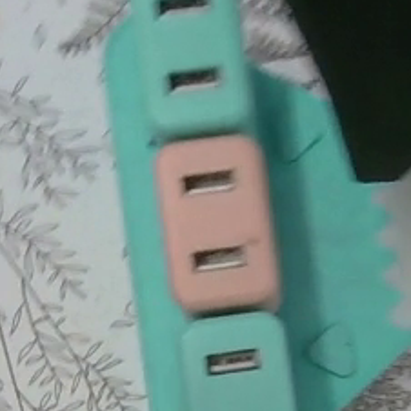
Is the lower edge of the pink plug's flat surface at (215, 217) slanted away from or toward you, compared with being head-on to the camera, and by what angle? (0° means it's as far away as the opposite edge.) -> Toward by 13°
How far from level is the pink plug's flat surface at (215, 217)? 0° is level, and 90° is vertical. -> 13°
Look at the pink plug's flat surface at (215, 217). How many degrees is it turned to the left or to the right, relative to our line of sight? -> Left by 5°
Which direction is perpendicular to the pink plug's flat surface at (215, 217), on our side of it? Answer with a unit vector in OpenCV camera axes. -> (-0.10, -0.24, -0.97)
